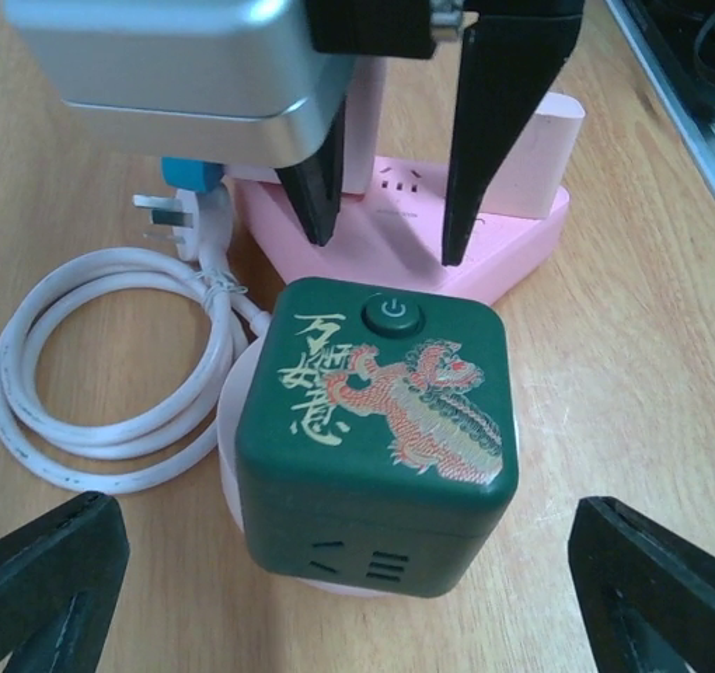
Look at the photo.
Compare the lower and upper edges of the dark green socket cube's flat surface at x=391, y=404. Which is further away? upper
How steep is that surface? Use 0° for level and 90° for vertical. 13 degrees
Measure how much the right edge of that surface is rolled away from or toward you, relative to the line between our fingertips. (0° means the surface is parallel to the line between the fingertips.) away by 5 degrees
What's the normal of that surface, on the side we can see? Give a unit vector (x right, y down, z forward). x=0.09, y=-0.66, z=-0.75
